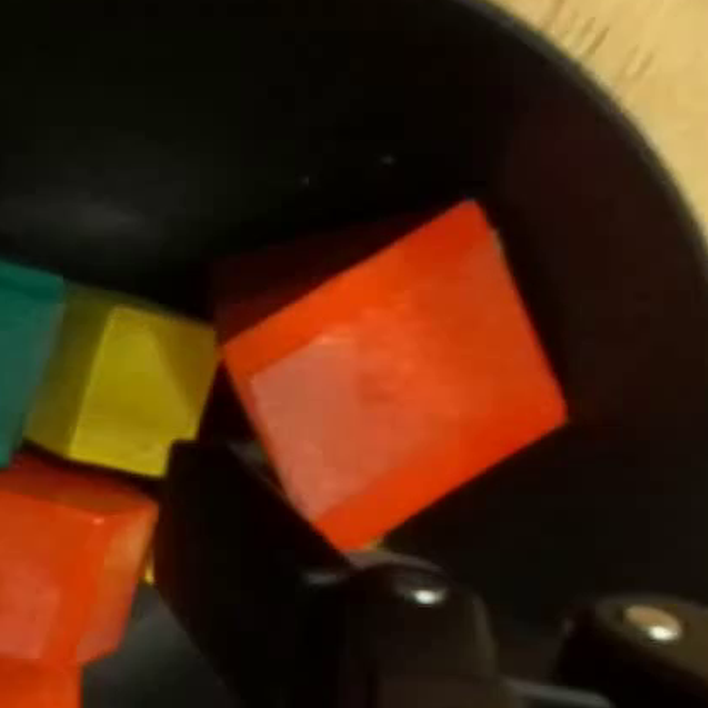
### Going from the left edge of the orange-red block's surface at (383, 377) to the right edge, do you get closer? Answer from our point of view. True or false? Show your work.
Normal (right, down, forward): x=0.45, y=0.17, z=-0.88
Result: false

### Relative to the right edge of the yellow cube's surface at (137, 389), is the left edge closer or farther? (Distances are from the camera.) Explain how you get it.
Normal (right, down, forward): x=0.55, y=0.23, z=-0.80
Result: closer

